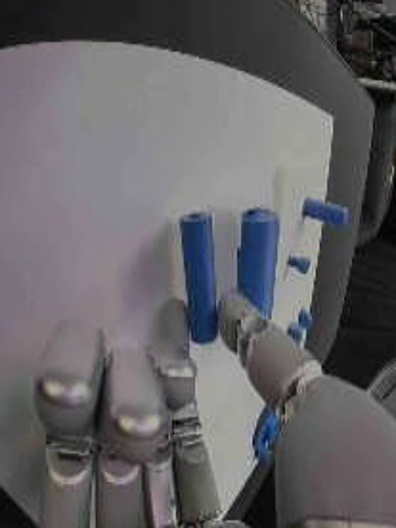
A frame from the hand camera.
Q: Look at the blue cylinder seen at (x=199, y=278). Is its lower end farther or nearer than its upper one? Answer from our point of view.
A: Farther
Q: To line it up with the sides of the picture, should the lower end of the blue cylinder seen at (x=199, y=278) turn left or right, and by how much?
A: Turn it 5 deg left
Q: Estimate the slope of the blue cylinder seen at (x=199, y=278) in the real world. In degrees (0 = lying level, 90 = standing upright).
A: 2 deg
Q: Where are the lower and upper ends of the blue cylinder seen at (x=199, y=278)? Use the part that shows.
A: (x=205, y=342) and (x=194, y=213)
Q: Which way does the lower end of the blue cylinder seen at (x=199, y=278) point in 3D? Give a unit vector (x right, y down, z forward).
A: [0.10, 0.94, 0.34]
